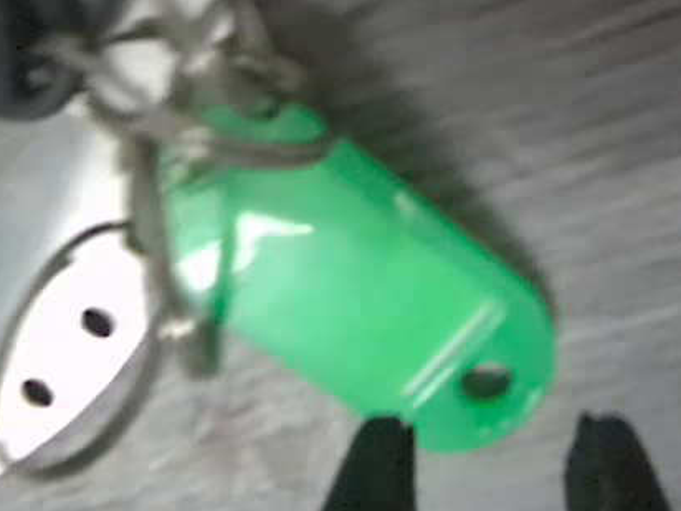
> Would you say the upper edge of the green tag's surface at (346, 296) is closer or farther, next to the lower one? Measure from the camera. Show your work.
Normal (right, down, forward): x=-0.12, y=0.54, z=-0.83
Result: Closer.
